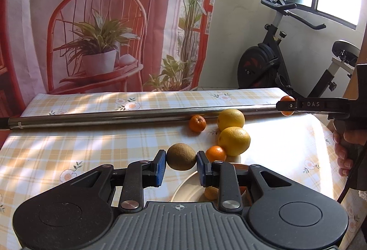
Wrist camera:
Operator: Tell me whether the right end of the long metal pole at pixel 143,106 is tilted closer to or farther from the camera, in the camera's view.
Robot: farther from the camera
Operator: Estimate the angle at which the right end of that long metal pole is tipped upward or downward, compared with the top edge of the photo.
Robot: 4 degrees upward
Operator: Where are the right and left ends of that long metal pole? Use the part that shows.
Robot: 285,98 and 4,118
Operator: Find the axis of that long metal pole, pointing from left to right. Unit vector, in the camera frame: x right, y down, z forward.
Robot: x=0.94, y=-0.10, z=0.33
